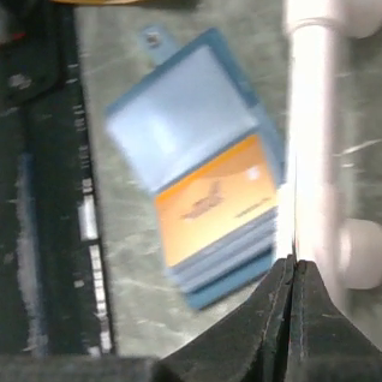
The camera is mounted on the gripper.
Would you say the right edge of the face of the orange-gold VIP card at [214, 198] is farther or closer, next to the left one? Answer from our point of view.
Closer.

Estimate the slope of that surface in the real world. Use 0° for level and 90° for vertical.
8 degrees.

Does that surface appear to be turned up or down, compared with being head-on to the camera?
Up.

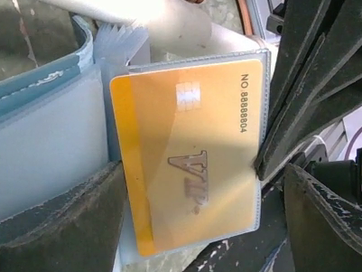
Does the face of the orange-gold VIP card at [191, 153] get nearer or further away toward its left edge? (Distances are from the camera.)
Nearer.

